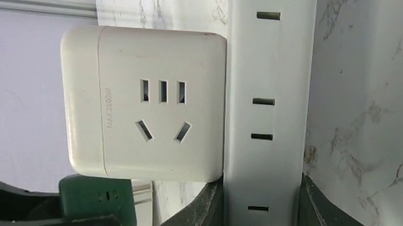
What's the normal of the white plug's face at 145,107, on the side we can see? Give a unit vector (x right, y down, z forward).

[-0.16, 0.14, -0.98]

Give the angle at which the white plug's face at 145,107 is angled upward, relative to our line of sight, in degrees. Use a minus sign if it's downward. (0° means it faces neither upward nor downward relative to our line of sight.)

-8

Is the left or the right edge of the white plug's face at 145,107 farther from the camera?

the left edge

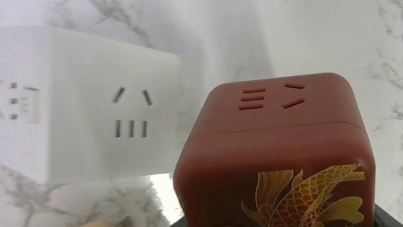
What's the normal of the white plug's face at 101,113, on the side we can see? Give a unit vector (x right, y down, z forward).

[0.65, 0.15, -0.75]

